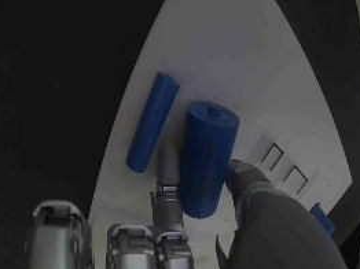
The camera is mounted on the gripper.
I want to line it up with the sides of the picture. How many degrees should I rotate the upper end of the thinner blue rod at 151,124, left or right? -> turn it 22 deg left
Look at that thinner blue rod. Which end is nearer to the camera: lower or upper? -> upper
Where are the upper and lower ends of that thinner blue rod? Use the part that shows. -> 171,77 and 133,171
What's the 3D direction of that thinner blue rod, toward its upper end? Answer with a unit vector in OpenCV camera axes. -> (0.49, -0.83, -0.25)
